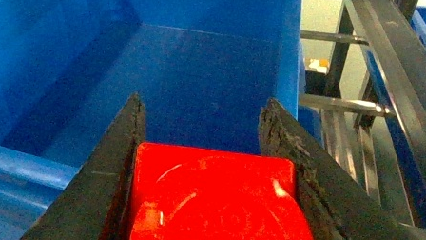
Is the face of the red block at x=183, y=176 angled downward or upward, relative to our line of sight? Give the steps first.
Normal (right, down, forward): x=-0.05, y=-0.69, z=-0.72
Result: upward
